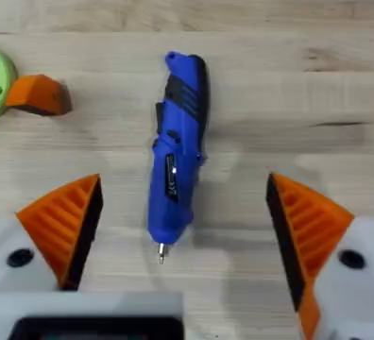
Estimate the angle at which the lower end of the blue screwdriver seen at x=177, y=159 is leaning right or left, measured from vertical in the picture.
Left by 9 degrees
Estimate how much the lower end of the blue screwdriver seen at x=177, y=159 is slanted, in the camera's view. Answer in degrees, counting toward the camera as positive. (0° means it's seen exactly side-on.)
2
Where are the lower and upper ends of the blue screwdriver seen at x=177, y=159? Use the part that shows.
x=160, y=262 and x=193, y=54
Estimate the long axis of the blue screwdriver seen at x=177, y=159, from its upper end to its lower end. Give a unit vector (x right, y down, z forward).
x=-0.15, y=0.99, z=-0.01
